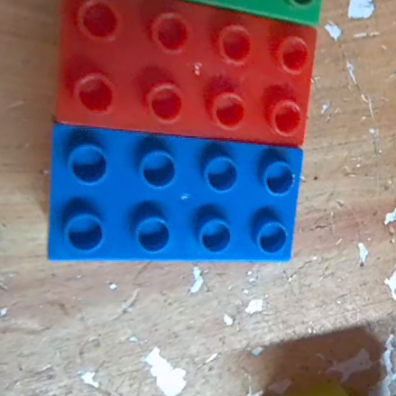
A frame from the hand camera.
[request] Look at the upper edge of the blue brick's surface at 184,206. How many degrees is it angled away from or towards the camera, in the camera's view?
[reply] 13° towards
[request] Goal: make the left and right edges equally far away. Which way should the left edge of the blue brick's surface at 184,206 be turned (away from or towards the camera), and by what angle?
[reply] Turn it 11° away from the camera
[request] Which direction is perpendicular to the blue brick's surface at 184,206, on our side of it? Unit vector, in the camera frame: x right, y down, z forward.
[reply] [0.21, 0.21, -0.96]
